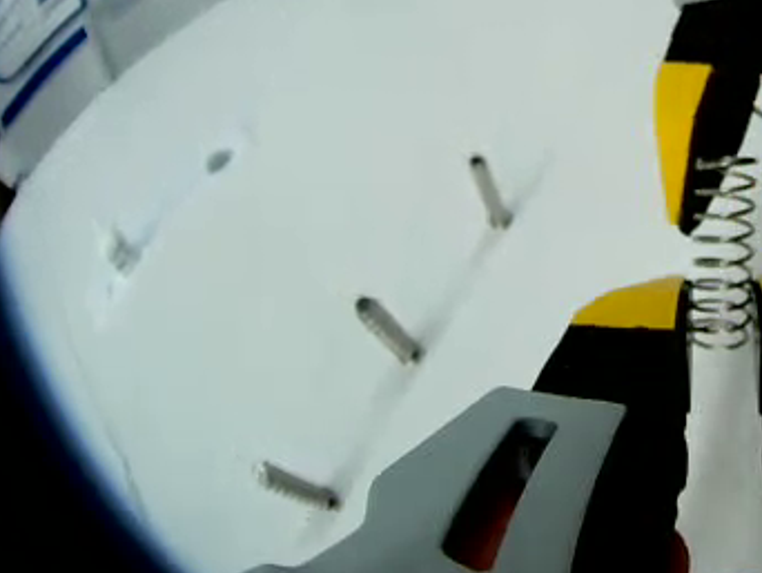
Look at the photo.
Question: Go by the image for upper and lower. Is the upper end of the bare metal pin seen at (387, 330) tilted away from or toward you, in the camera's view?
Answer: Toward me.

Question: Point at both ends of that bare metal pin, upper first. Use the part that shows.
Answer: (358, 298) and (417, 360)

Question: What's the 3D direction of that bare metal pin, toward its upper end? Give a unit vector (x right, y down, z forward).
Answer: [-0.43, -0.53, -0.73]

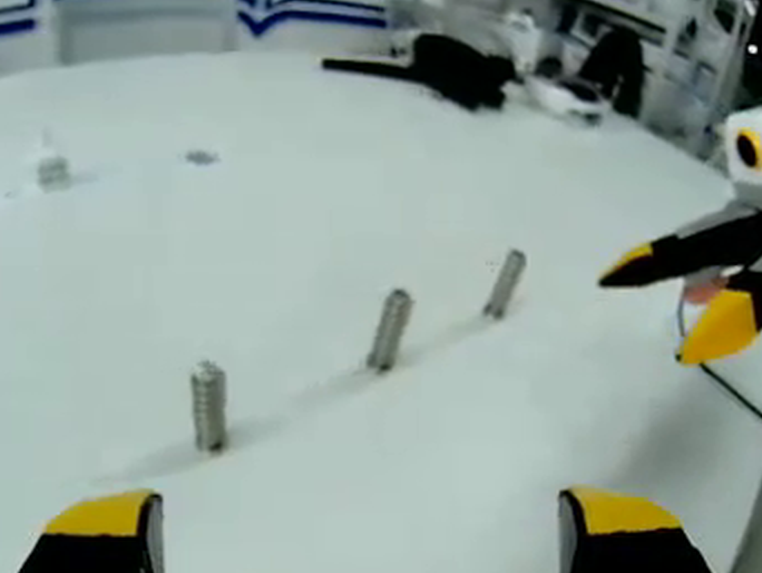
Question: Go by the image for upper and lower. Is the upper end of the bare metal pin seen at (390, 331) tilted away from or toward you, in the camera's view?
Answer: Toward me.

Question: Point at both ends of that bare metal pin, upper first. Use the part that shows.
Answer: (402, 290) and (378, 371)

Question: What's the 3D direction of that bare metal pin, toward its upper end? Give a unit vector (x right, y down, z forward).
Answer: [0.20, -0.79, -0.58]

